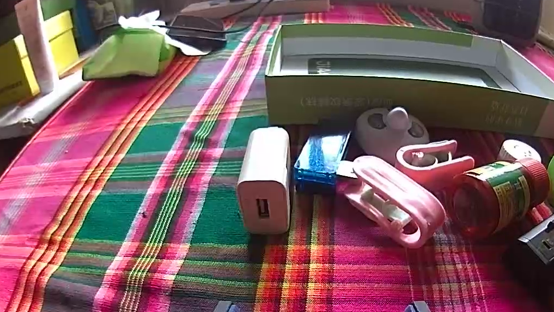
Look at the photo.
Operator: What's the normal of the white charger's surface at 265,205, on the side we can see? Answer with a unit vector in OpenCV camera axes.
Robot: (-0.06, 0.57, -0.82)
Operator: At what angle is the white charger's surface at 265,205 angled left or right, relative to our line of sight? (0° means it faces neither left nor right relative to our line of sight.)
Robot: Left by 6 degrees.
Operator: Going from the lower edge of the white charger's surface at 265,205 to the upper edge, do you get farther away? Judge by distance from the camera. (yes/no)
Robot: No.
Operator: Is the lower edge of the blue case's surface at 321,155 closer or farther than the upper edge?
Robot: Closer.
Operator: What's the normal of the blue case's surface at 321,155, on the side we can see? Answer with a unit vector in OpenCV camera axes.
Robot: (-0.07, -0.80, -0.59)
